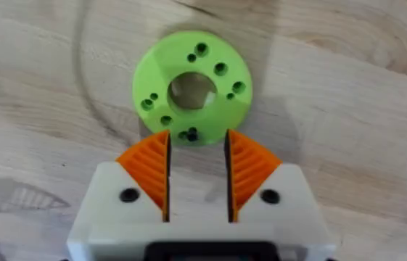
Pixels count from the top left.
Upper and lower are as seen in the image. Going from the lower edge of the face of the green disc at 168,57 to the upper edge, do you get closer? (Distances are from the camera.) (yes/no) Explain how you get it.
Normal (right, down, forward): [0.03, 0.47, -0.88]
Result: yes
